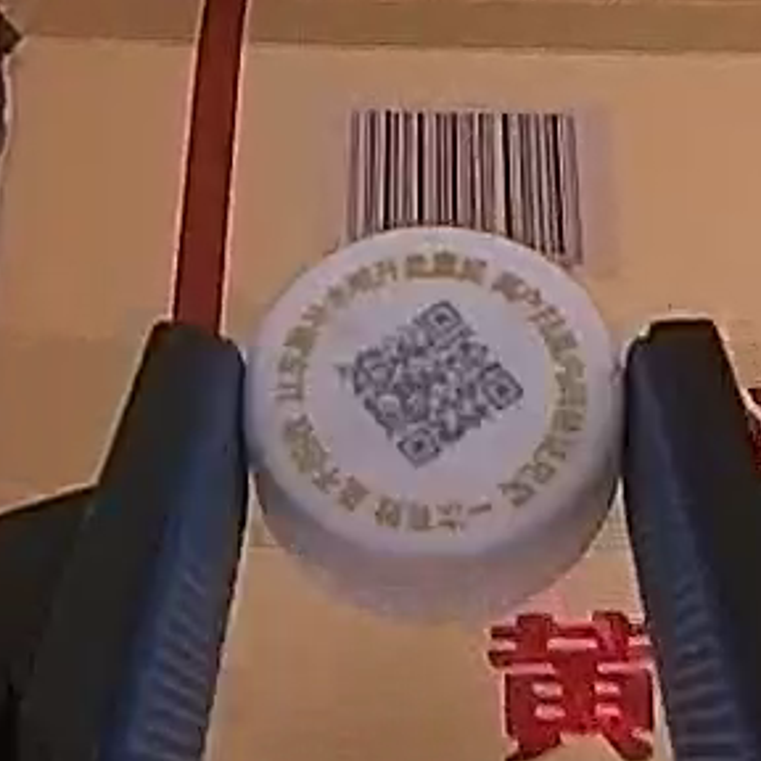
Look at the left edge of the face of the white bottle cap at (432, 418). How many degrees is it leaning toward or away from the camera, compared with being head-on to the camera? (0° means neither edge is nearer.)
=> Away by 2 degrees.
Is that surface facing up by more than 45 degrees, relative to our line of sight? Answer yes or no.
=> No.
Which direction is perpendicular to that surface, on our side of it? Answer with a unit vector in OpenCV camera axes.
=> (-0.06, -0.40, -0.91)
